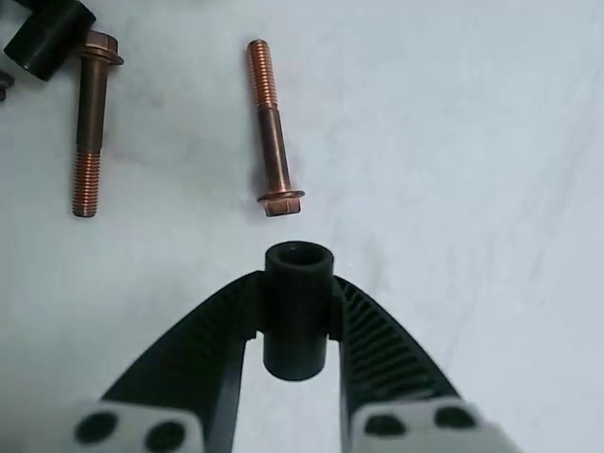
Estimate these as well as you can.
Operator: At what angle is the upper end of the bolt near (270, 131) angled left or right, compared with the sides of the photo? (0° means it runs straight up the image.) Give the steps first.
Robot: Ends: upper (256, 39); lower (283, 214)
Result: Left by 9°.
